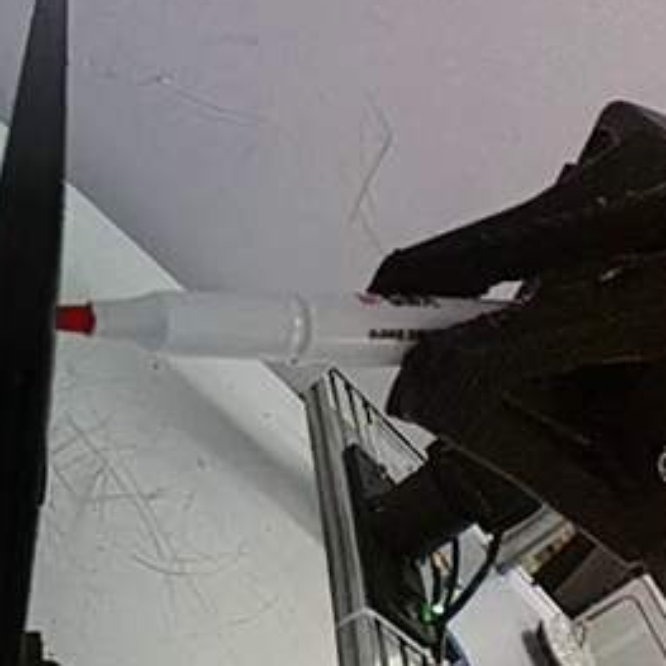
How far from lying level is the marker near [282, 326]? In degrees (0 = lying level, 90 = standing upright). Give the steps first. Ends: right [507, 322]; left [56, 326]
Axis, left to right (right, down, forward): (0.83, -0.01, 0.56)
Up: (0.75, -0.63, -0.22)
Result: 30°.
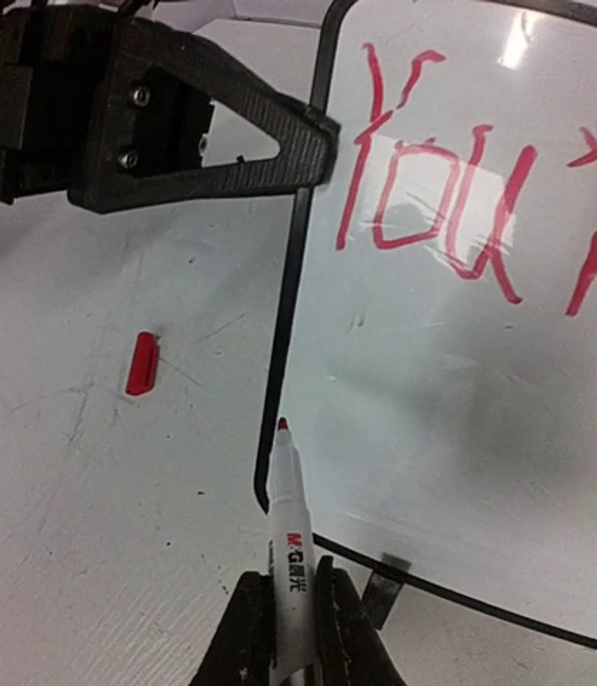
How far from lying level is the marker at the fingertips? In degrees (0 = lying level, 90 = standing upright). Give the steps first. Ends: upper [284, 419]; lower [299, 685]
Axis, lower to upper (right, down, forward): (-0.05, -0.38, 0.92)
Up: (-0.16, -0.53, -0.83)
Result: 34°.
